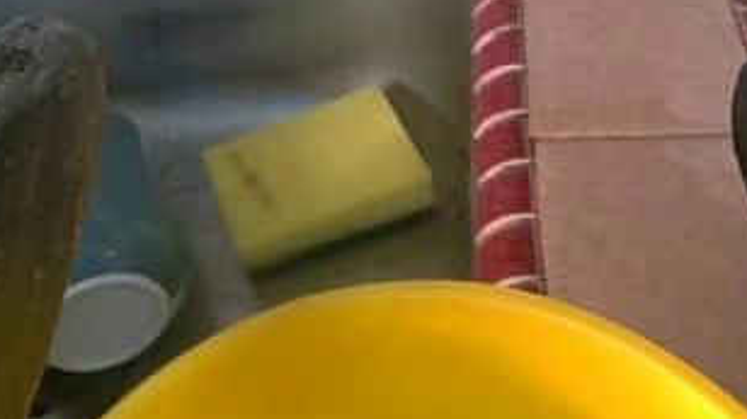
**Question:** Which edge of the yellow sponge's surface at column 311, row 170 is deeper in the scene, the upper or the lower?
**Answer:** Upper.

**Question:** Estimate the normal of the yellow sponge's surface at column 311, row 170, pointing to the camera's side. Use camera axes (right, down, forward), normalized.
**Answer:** x=-0.16, y=-0.58, z=-0.80

